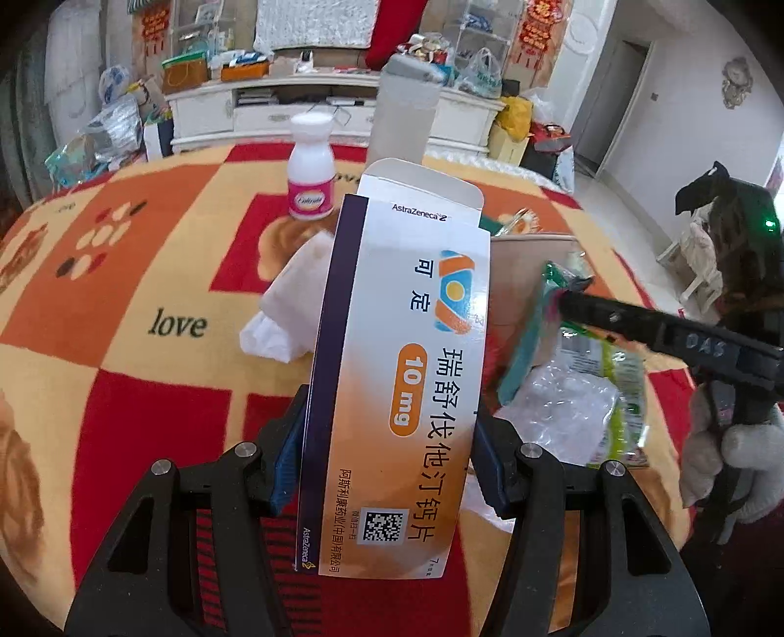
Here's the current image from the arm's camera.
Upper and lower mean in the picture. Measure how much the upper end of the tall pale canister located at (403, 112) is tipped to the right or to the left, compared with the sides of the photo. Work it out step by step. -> Ends: upper (416, 57); lower (392, 169)
Result: To the right by 12 deg
